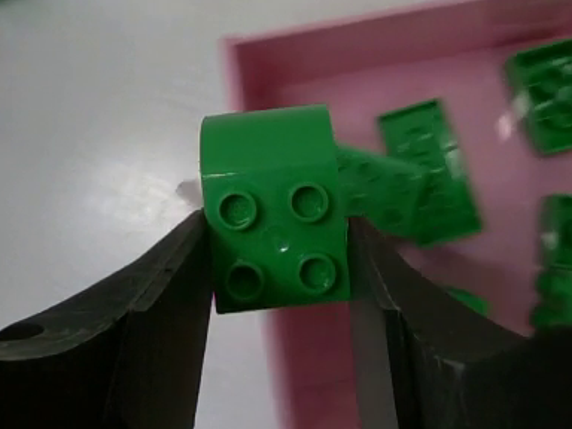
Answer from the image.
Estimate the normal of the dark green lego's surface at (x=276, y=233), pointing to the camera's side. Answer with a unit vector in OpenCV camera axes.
[-0.01, 0.08, -1.00]

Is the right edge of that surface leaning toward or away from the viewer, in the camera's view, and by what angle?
toward by 1°

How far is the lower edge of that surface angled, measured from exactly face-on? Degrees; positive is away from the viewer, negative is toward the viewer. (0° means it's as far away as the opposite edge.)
6

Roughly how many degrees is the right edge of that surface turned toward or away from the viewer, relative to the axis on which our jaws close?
away by 2°

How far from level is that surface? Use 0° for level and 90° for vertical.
8°

